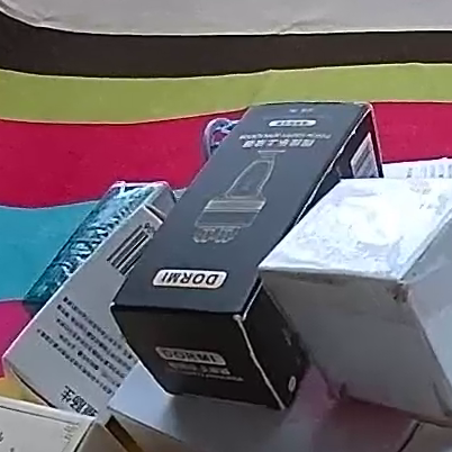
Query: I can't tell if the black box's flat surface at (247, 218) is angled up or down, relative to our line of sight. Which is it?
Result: Up.
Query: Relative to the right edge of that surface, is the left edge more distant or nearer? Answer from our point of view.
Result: More distant.
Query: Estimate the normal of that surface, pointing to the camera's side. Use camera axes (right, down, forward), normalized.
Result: (-0.33, -0.72, -0.60)
